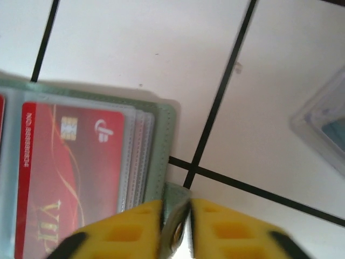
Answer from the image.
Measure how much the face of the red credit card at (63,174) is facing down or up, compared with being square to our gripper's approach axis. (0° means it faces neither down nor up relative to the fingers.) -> Up by 23 degrees.
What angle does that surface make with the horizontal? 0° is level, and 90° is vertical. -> 3 degrees.
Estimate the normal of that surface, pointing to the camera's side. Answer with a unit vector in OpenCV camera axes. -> [-0.05, 0.06, -1.00]
